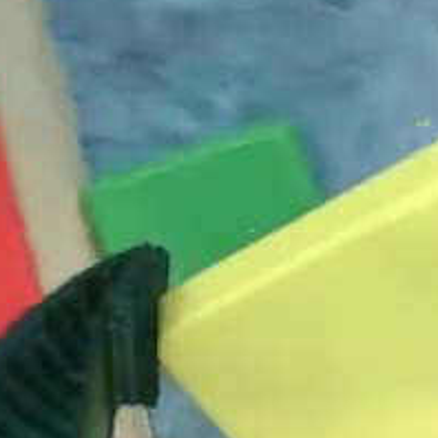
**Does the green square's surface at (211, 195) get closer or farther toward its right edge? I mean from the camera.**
Closer

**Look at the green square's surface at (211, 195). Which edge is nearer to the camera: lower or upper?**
Upper

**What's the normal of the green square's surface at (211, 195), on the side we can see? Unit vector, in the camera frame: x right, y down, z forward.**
x=-0.17, y=0.29, z=-0.94

